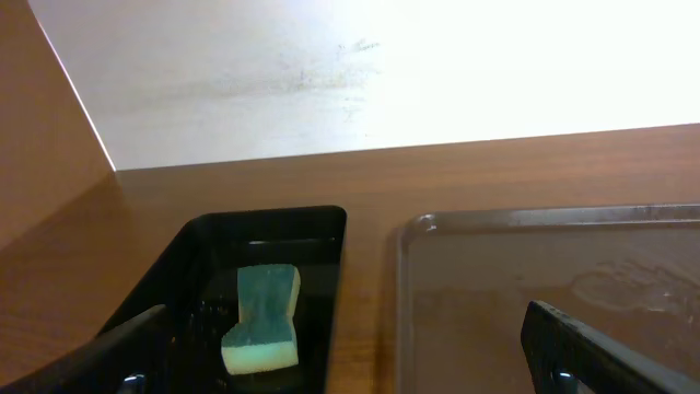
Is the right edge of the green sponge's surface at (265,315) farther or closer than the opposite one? Closer.
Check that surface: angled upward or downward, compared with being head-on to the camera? Up.
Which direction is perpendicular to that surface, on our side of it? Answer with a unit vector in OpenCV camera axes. (-0.08, -0.86, -0.50)
